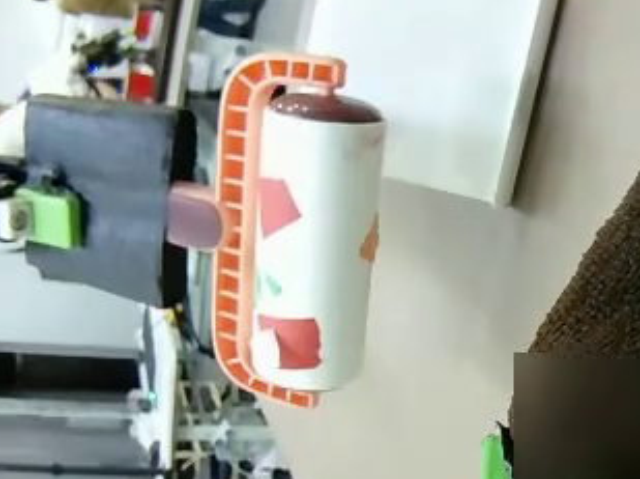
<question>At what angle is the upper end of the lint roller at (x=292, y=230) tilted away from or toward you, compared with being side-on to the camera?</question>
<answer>16 deg toward me</answer>
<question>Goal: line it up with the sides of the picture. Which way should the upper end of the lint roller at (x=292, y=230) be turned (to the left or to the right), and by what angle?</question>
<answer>0 deg</answer>
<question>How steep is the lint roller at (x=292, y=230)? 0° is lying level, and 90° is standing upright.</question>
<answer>7 deg</answer>
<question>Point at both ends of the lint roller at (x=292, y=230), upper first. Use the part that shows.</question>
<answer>(x=297, y=55) and (x=295, y=405)</answer>
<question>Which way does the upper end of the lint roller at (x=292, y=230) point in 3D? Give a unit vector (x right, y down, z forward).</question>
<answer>[0.01, -0.96, -0.27]</answer>
